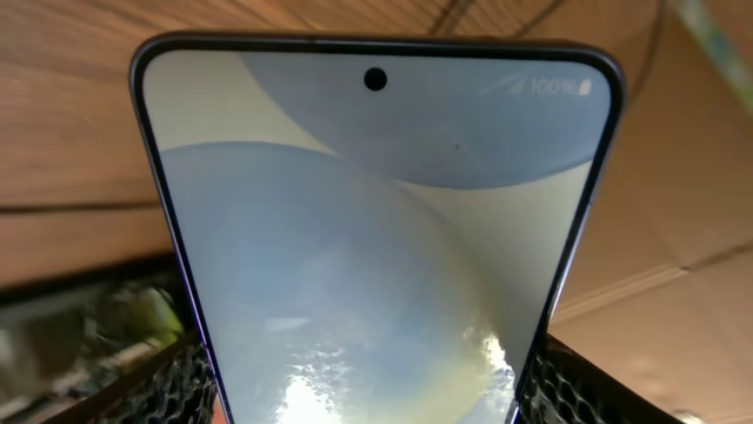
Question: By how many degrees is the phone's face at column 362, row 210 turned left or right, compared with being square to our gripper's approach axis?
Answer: 1 deg left

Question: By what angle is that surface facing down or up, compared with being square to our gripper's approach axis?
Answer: 1 deg down

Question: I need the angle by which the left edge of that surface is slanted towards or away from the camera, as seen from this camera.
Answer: 3 deg away

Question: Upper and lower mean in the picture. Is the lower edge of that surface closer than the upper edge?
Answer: Nope

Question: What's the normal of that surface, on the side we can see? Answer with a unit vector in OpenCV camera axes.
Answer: x=-0.02, y=0.45, z=-0.89

